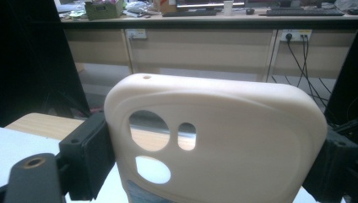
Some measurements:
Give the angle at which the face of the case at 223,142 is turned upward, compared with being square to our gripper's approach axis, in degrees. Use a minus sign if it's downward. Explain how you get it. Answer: Normal (right, down, forward): x=-0.21, y=0.37, z=-0.90
Fingers: x=0.00, y=-0.31, z=0.95
Result: -4
